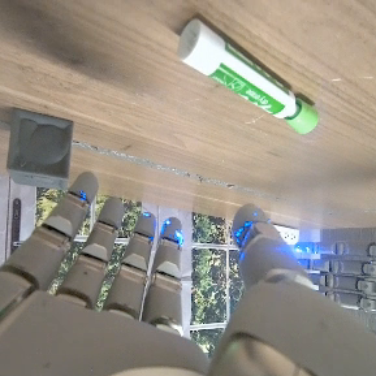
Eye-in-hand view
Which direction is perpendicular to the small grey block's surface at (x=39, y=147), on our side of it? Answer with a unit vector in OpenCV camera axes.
x=0.47, y=-0.24, z=-0.85

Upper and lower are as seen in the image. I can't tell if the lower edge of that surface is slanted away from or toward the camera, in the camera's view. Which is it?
toward

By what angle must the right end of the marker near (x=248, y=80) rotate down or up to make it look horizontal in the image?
turn it up by 34 deg

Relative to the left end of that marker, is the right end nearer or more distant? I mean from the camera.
more distant

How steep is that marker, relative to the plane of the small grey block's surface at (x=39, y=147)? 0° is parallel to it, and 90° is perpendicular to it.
14 deg

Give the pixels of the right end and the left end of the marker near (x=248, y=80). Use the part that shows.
(x=316, y=125) and (x=181, y=35)

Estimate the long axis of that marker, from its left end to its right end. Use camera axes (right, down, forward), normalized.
x=0.74, y=0.18, z=0.64

